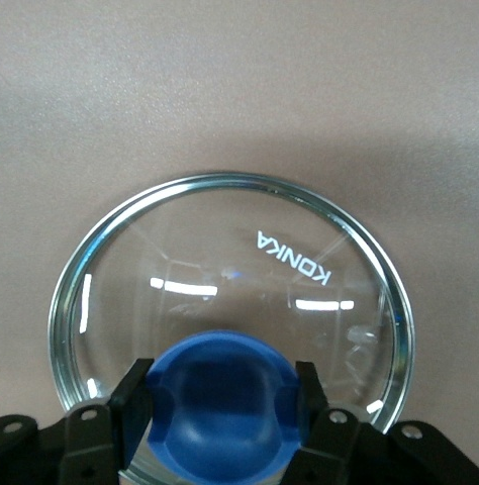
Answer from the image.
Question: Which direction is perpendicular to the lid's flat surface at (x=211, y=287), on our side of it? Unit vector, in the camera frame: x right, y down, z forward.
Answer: (-0.03, 0.16, -0.99)

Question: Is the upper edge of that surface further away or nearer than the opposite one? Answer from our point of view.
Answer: nearer

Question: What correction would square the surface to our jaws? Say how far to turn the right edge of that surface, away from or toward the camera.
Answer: 0 deg

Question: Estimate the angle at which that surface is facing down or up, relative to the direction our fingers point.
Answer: 5 deg down

